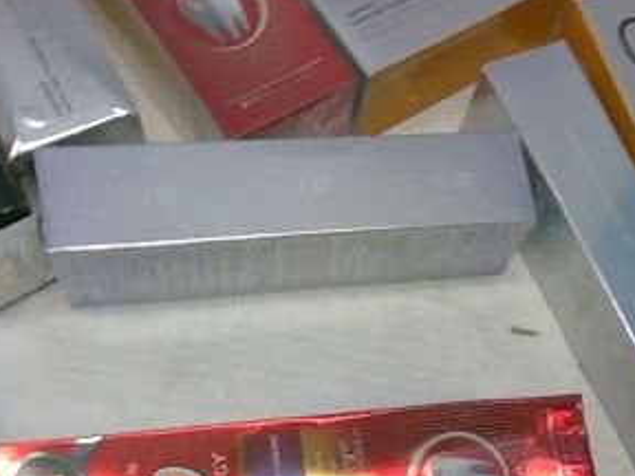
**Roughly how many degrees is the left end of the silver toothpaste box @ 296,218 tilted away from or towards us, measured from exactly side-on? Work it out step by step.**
Ends: left 44,235; right 532,203
Axis, right to left (right, down, forward): (-0.99, 0.09, -0.15)
Result: towards us by 8°

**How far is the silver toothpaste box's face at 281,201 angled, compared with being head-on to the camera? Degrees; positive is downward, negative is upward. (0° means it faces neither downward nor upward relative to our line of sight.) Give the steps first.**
Normal (right, down, forward): (0.09, -0.47, -0.88)
Result: -30

